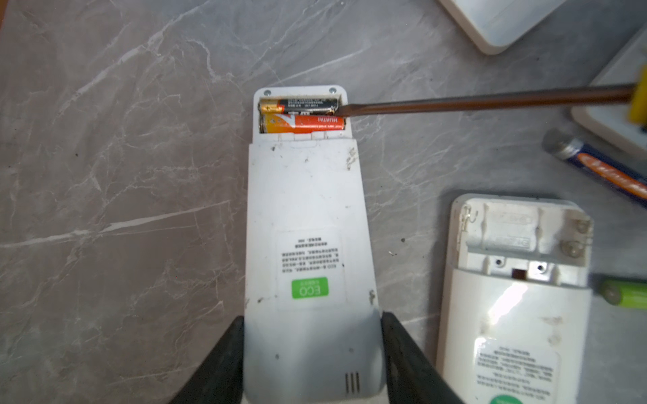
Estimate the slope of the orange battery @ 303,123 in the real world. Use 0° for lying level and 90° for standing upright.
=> 16°
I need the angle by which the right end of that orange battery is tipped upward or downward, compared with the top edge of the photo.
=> 0°
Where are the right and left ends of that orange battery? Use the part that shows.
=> 344,124 and 261,123
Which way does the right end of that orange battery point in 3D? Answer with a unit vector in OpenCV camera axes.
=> [1.00, 0.01, 0.04]
